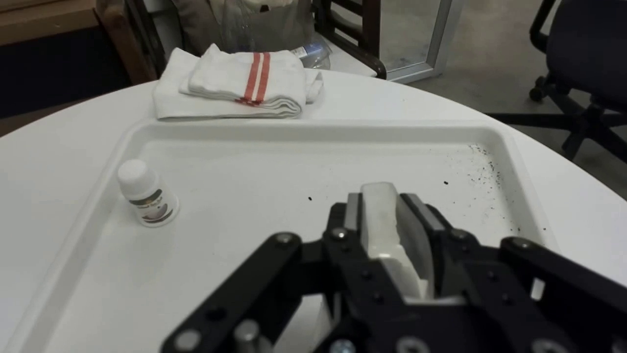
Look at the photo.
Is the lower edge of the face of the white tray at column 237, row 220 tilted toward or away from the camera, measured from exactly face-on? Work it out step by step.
Normal (right, down, forward): [-0.05, -0.66, -0.75]
Result: toward the camera
